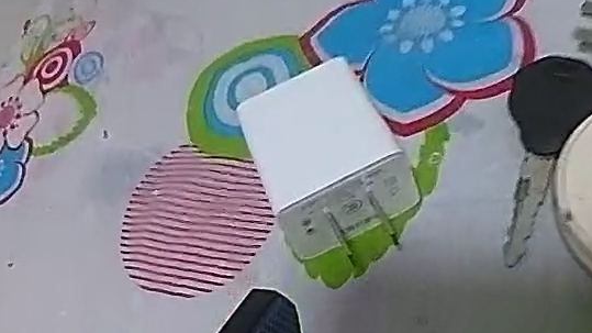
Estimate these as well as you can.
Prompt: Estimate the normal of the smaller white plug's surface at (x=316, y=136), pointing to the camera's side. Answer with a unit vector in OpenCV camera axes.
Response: (-0.32, -0.60, -0.74)

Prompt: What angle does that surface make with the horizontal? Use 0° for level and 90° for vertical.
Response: 1°

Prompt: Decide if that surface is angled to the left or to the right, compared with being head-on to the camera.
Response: left

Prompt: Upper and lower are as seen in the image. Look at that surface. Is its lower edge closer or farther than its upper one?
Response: closer

